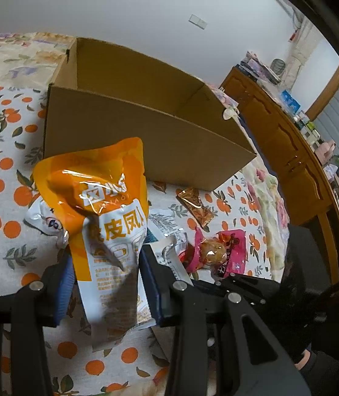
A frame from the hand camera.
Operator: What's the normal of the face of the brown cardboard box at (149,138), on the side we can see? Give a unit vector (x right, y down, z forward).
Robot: x=0.18, y=0.90, z=-0.41
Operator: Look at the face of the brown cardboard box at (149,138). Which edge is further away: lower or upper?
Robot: lower
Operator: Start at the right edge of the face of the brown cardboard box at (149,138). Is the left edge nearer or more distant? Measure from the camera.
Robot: nearer
